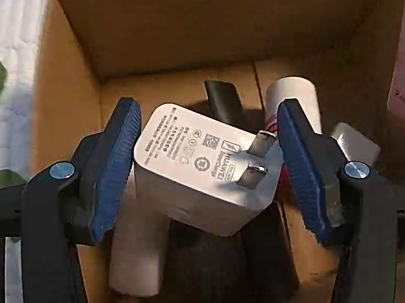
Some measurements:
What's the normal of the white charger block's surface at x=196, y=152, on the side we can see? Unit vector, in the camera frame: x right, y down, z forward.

x=0.11, y=-0.36, z=-0.93

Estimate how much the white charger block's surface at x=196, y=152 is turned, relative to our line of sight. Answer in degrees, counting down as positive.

-21

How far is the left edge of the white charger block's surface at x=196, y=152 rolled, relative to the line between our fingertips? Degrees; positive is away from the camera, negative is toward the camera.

-6

